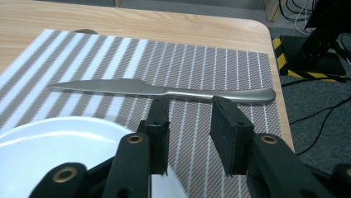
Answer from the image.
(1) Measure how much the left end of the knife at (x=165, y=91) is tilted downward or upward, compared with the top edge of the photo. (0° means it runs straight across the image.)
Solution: upward by 4°
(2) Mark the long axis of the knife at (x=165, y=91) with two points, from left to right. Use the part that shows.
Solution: (x=49, y=83) and (x=275, y=98)
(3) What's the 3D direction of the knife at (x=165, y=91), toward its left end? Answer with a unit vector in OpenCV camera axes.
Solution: (-1.00, -0.07, 0.02)
